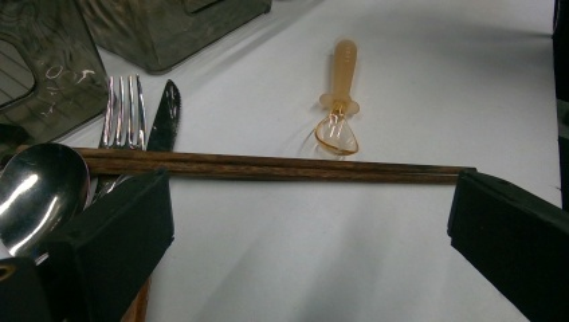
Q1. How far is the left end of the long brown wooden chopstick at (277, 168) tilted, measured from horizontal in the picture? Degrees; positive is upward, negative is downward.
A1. 2

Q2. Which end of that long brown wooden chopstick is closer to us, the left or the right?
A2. the left end

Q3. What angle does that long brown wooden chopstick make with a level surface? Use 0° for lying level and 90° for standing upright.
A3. 2°

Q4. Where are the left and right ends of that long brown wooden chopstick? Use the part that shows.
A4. (75, 160) and (472, 176)

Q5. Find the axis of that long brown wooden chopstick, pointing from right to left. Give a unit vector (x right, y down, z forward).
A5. x=-0.99, y=-0.04, z=-0.14

